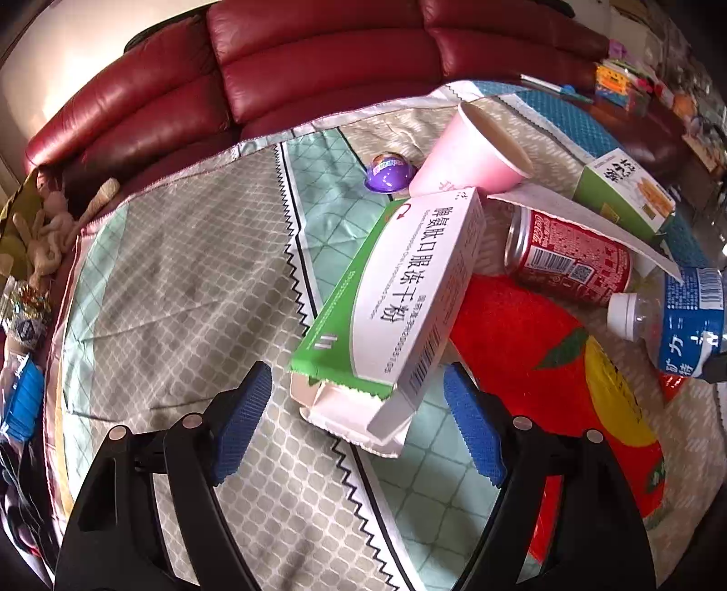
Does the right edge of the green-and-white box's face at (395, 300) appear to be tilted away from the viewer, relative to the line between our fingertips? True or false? False
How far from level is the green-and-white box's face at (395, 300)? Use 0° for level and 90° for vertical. 25°
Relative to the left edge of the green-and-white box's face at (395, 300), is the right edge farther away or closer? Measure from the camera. Closer
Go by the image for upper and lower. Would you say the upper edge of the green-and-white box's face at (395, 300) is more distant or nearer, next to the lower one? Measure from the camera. More distant
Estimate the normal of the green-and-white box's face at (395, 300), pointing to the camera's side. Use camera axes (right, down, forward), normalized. [-0.47, -0.65, -0.59]
